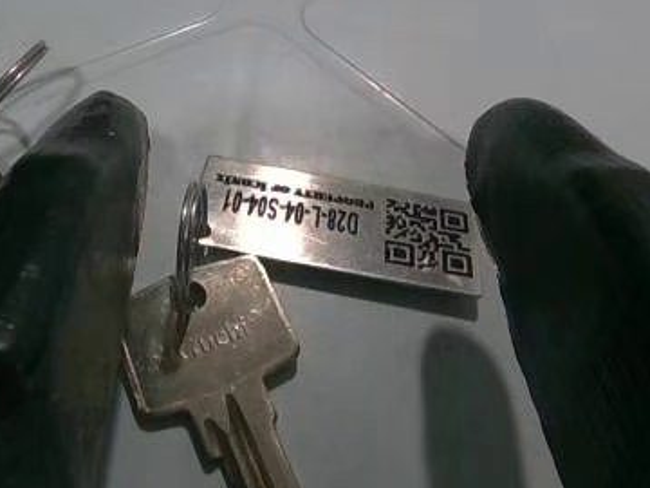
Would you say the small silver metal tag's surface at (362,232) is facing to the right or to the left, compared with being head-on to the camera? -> right
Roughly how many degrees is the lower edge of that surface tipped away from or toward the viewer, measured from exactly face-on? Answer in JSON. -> {"direction": "toward", "degrees": 35}
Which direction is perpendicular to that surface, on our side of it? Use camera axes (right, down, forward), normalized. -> x=0.15, y=-0.55, z=-0.82
